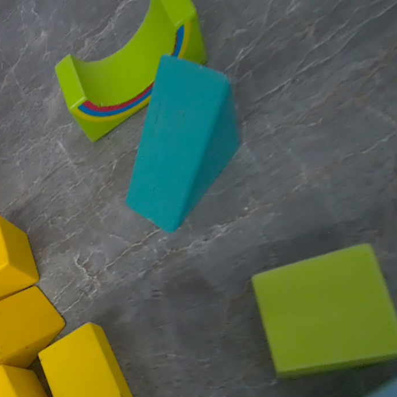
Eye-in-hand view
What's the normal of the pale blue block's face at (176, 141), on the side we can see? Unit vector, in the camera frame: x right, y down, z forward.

(-0.52, 0.24, -0.82)

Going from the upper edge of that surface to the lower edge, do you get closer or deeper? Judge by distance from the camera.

Deeper

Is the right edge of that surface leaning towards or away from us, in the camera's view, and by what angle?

34 degrees towards

